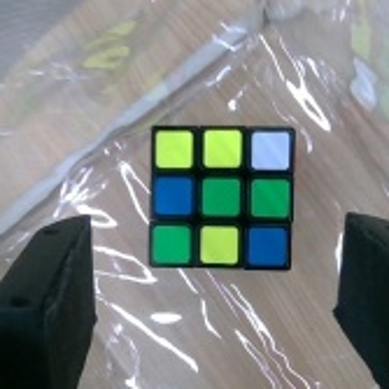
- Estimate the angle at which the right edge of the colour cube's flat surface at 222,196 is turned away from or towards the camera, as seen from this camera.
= Towards by 1 degree.
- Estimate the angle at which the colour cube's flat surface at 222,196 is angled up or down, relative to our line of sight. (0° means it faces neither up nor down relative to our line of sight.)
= Up by 1 degree.
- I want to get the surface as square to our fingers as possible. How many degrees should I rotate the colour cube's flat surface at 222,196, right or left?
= Turn it right by 8 degrees.
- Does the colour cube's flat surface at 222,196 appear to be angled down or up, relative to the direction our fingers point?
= Up.
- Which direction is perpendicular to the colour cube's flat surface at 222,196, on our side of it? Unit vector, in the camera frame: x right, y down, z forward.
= (-0.08, -0.02, -1.00)
